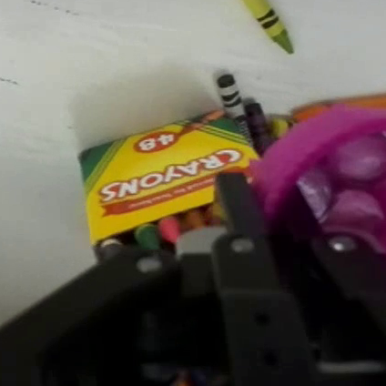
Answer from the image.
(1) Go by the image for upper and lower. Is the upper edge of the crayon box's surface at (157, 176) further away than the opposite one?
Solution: Yes.
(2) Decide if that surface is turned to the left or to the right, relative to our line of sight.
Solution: To the left.
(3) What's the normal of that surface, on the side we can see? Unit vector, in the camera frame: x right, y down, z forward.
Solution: [-0.23, -0.84, -0.49]
